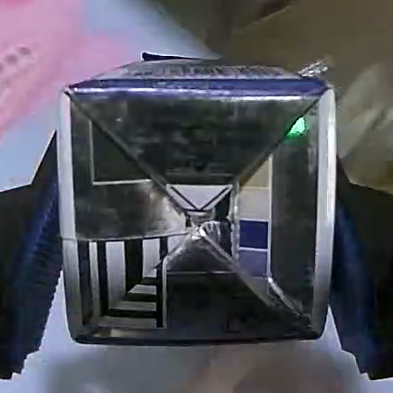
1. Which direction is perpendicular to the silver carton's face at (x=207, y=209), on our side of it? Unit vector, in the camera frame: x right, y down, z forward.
[0.01, 0.14, -0.99]
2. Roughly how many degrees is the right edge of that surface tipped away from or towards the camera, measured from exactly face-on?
away by 2 deg
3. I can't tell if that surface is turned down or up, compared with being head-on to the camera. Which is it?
down
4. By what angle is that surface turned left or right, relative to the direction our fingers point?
left by 1 deg
